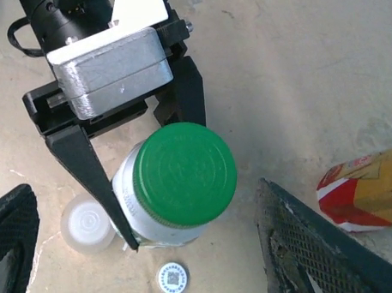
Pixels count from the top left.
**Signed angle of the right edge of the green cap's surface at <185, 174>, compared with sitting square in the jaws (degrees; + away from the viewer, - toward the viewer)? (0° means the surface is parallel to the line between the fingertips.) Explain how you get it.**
Normal (right, down, forward): [0.27, -0.16, -0.95]
Line between the fingertips: [0.99, -0.02, 0.14]
Result: 8

